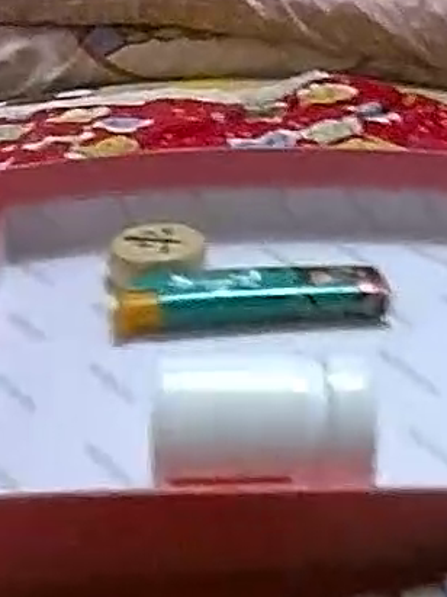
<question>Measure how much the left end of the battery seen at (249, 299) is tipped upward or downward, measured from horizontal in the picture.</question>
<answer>Downward by 3°.</answer>
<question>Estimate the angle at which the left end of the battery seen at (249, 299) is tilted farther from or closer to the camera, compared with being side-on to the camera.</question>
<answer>Closer to the camera by 6°.</answer>
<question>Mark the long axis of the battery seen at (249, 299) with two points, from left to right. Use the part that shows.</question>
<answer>(109, 310) and (389, 296)</answer>
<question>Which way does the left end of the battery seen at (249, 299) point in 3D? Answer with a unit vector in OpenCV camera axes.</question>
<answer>x=-1.00, y=0.05, z=-0.07</answer>
